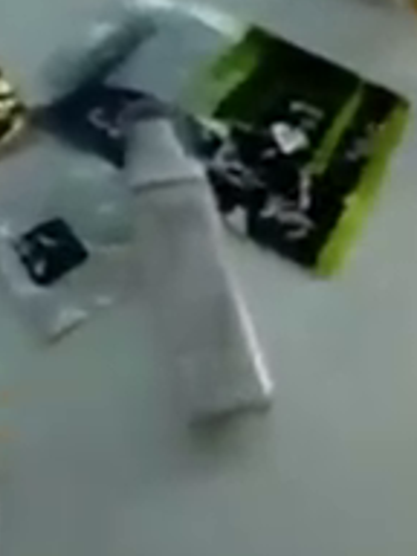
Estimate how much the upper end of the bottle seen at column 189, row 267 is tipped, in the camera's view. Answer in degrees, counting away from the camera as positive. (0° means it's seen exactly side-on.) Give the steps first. Ends: upper column 153, row 115; lower column 230, row 416
Axis, lower to upper (right, down, forward): (-0.23, -0.88, 0.41)
Result: 27
